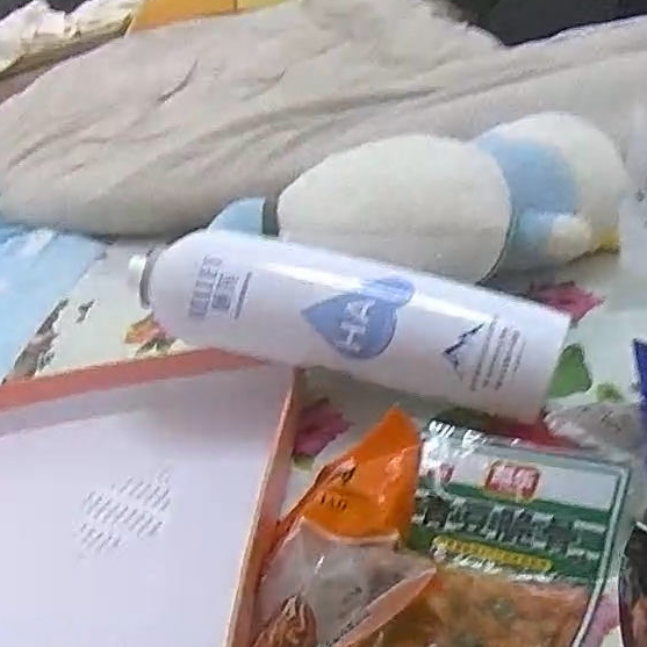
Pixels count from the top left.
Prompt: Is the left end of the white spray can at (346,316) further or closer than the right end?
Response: Further

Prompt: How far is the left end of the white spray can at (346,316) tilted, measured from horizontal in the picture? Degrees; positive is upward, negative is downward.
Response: 15

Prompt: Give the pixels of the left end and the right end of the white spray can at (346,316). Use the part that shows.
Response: (139,267) and (552,378)

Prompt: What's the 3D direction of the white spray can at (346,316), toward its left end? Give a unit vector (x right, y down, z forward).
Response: [-0.93, -0.28, 0.22]

